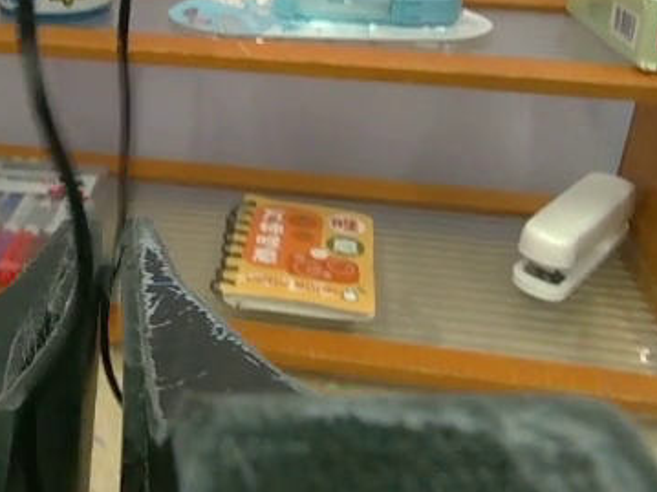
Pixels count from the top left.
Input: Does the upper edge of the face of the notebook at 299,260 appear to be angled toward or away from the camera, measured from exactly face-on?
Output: away
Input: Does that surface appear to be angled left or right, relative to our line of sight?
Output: right
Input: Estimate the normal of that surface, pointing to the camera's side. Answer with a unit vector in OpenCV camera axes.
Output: (0.13, -0.85, -0.51)
